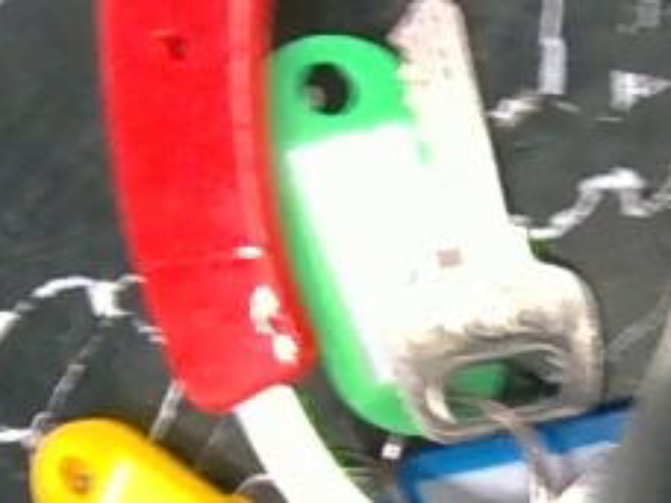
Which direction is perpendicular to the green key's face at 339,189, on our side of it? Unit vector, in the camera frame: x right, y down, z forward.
[-0.01, -0.10, -0.99]

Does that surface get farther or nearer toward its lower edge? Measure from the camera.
Nearer.

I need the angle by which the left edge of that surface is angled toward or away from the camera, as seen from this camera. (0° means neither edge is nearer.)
0°.

